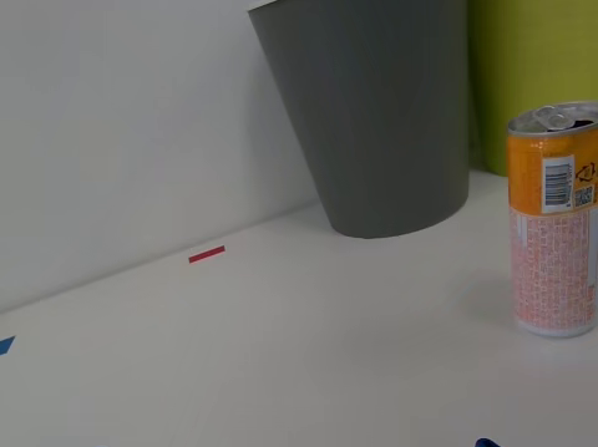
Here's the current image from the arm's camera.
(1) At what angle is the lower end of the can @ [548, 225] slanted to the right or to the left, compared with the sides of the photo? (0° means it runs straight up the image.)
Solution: To the right by 1°
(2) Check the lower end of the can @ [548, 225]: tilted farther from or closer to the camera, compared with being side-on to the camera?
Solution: Farther from the camera
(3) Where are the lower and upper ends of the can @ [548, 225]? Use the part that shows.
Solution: [550, 336] and [546, 106]
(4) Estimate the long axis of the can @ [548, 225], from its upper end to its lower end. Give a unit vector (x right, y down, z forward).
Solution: (0.27, 0.90, 0.35)
